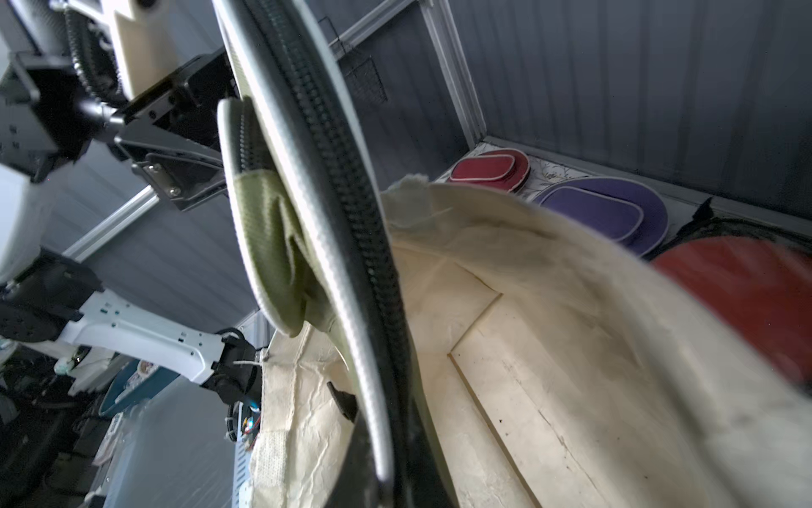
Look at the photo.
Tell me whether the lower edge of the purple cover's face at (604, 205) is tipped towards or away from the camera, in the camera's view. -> Towards.
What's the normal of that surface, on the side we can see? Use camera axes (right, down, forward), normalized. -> [-0.46, -0.62, -0.63]
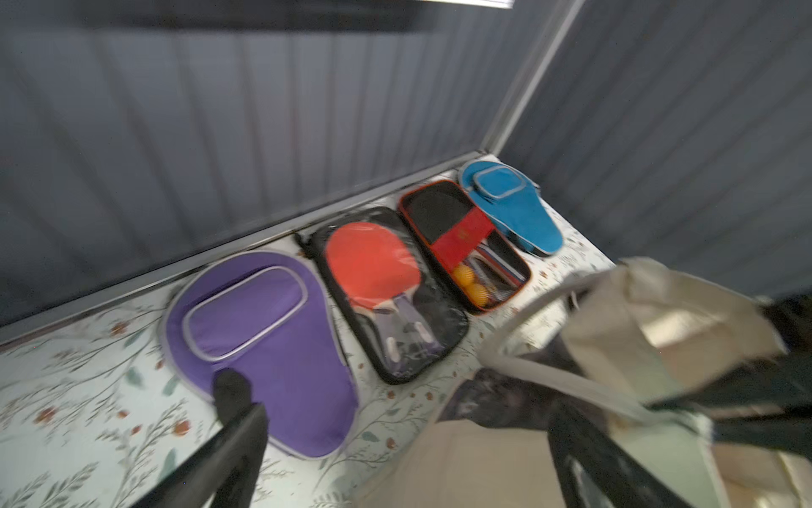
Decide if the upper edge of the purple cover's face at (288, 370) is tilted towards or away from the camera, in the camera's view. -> Away.
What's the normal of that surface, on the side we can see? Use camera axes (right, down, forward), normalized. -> [0.32, -0.52, -0.79]
